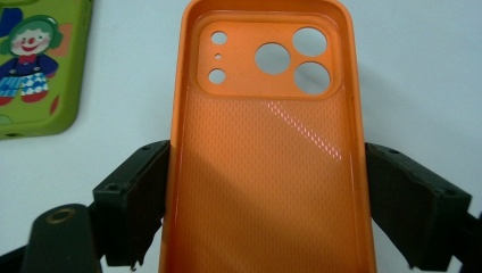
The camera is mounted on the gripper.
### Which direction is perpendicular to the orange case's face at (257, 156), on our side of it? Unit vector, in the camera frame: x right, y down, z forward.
(0.01, -0.26, -0.96)

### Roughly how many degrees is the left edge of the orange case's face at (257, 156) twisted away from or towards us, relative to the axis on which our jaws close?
0 degrees.

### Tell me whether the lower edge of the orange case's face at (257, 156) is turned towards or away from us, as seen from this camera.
Towards.

